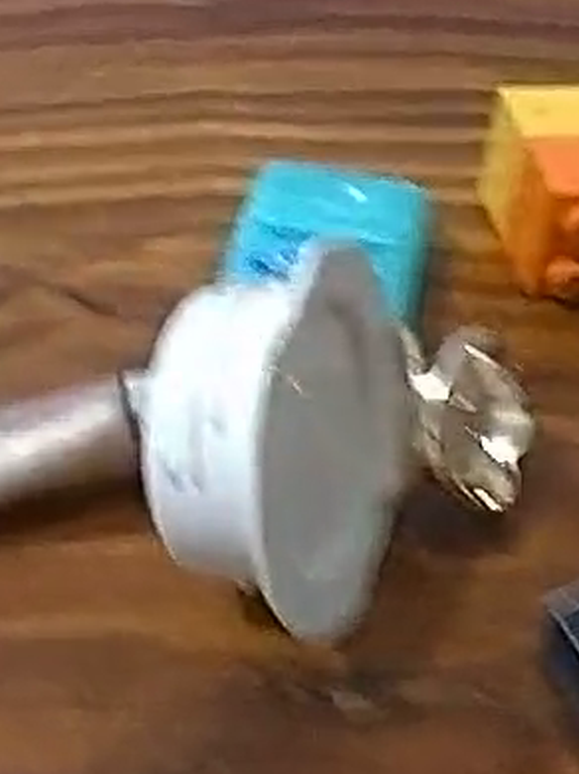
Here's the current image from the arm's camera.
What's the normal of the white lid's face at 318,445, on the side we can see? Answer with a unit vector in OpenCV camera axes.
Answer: x=0.89, y=0.04, z=-0.46
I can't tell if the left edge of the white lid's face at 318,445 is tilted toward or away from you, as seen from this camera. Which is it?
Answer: Toward
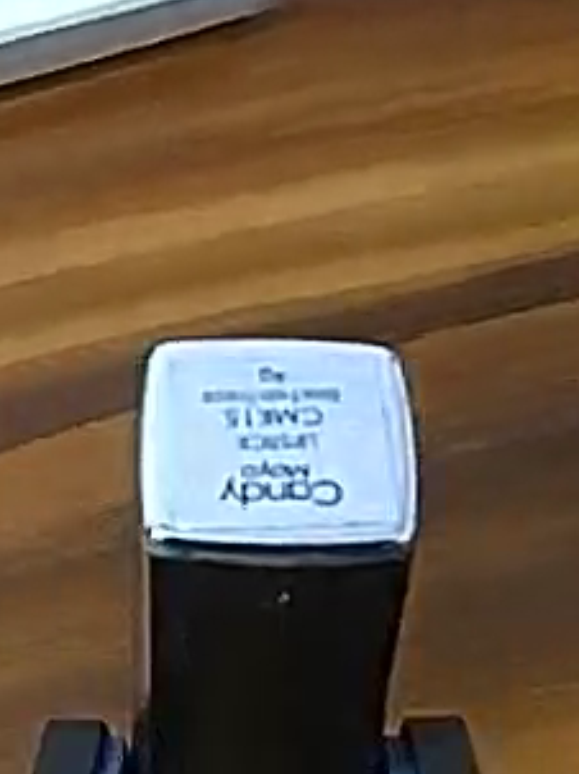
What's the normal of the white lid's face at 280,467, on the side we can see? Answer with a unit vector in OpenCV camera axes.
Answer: x=0.02, y=-0.72, z=-0.69
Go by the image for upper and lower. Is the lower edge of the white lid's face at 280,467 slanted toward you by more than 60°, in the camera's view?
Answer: No
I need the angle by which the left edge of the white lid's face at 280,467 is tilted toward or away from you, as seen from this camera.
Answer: 1° toward
